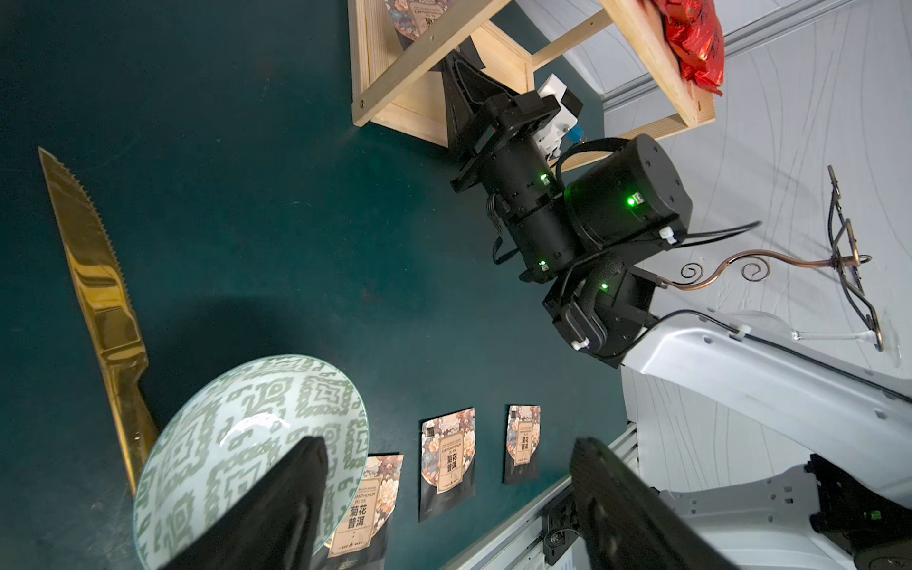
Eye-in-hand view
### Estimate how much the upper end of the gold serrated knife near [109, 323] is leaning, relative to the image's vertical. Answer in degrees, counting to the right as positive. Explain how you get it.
Ends: upper [64, 149]; lower [151, 486]
Result: -14

